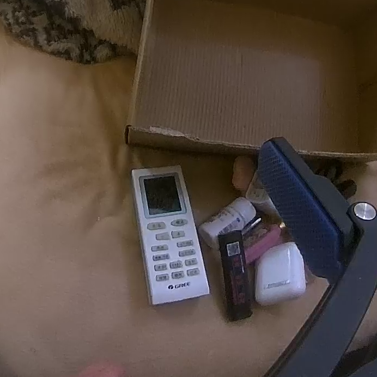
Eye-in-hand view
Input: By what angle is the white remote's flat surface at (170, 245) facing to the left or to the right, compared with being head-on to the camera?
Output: right by 8°
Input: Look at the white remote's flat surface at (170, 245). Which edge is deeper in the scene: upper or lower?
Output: upper
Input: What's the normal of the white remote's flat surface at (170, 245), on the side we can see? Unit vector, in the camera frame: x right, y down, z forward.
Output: x=0.18, y=-0.39, z=-0.90
